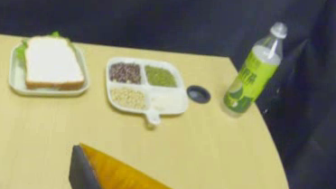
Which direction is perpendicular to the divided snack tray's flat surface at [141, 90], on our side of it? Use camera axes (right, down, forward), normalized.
[0.34, -0.68, -0.65]
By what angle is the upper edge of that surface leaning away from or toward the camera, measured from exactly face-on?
Away by 46 degrees.
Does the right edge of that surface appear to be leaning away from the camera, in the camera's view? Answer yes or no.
Yes.
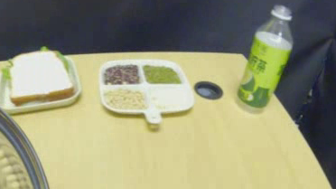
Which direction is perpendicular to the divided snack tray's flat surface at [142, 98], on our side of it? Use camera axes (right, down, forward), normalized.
[0.14, -0.77, -0.63]
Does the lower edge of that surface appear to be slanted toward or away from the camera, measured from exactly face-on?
Toward.
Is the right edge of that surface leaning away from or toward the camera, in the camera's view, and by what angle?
Away by 7 degrees.
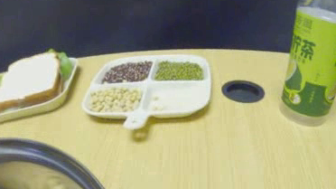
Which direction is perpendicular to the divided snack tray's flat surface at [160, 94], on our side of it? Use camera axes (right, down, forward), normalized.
[-0.08, -0.83, -0.56]
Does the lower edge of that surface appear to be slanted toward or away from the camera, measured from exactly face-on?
Toward.
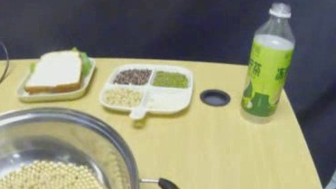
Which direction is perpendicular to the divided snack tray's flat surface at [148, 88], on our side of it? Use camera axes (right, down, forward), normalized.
[0.01, -0.82, -0.57]
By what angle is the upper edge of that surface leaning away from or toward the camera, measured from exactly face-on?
Away by 57 degrees.
